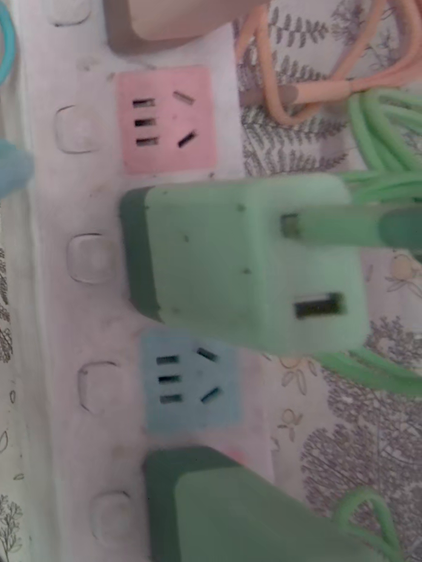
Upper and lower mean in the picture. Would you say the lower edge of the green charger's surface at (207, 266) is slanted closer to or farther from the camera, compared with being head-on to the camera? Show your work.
Normal (right, down, forward): (-0.71, 0.15, -0.69)
Result: Farther from the camera

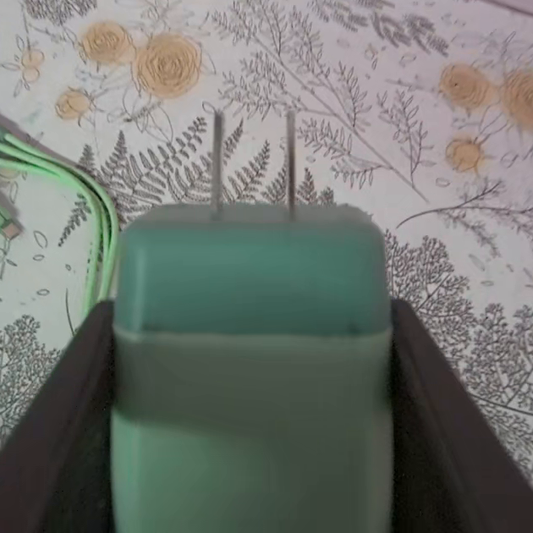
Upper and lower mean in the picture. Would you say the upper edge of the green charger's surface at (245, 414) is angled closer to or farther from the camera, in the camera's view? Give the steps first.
Normal (right, down, forward): (-0.01, 0.36, -0.93)
Result: Closer to the camera

